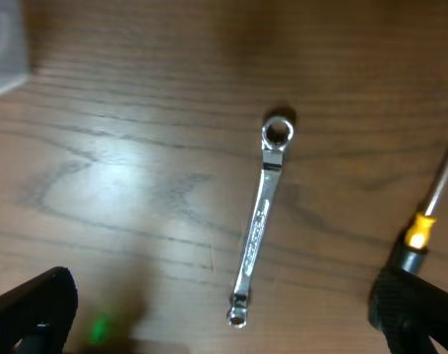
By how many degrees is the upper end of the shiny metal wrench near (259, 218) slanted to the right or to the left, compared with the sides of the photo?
13° right
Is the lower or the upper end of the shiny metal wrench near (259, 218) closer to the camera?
upper
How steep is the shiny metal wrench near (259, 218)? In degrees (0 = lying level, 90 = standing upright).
4°
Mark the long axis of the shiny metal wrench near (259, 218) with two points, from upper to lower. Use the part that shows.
(283, 116) and (233, 327)
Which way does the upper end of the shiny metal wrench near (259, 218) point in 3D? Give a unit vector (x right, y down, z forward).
[0.13, -0.86, -0.50]
